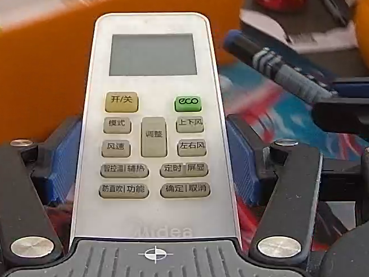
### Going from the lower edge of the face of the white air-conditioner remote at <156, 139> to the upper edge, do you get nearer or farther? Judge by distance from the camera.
Farther.

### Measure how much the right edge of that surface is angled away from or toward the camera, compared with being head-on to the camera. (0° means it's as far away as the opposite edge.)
Away from the camera by 1 degree.

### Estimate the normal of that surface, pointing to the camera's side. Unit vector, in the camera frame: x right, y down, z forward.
x=0.06, y=-0.56, z=-0.83

